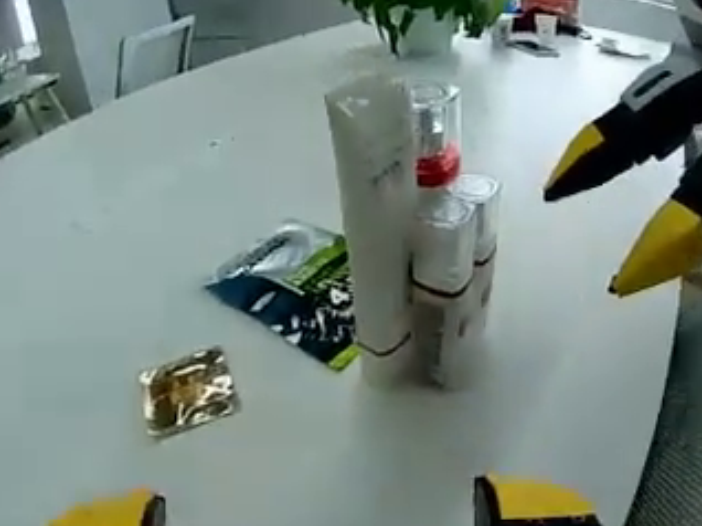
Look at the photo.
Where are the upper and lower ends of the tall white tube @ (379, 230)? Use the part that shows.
(368, 77) and (385, 383)
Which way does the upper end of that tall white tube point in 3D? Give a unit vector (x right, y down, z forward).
(-0.08, -0.82, -0.56)
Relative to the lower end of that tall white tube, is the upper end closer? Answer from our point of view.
Yes
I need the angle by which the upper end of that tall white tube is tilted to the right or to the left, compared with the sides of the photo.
3° left
